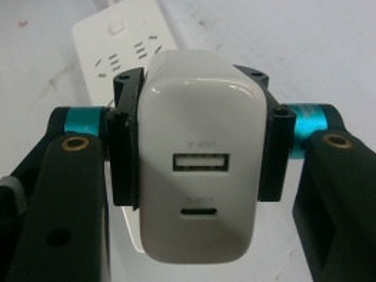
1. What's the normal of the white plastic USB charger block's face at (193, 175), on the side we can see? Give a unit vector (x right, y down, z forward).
(0.06, 0.37, -0.93)
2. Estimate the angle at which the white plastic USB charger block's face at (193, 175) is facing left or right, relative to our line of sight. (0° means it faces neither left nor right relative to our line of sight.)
5 degrees right
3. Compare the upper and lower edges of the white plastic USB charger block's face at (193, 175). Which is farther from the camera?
lower
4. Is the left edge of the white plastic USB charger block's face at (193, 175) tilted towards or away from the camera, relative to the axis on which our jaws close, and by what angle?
1 degree away
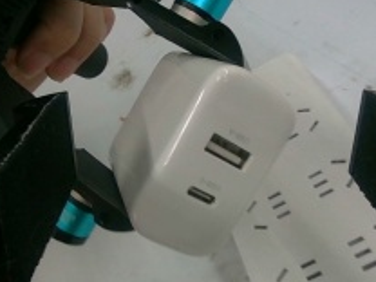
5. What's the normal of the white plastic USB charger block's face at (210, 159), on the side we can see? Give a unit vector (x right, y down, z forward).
(0.16, 0.22, -0.96)
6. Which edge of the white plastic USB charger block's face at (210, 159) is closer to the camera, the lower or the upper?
upper
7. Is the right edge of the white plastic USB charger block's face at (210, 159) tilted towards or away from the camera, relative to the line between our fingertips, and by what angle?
8 degrees away
